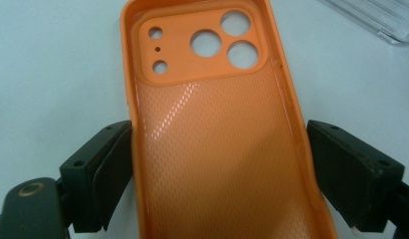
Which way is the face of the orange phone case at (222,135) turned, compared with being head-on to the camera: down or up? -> Up.
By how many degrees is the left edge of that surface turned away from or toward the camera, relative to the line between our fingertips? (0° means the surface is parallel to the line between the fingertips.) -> 1° away from the camera.
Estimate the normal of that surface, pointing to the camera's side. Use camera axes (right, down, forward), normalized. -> [0.02, -0.24, -0.97]
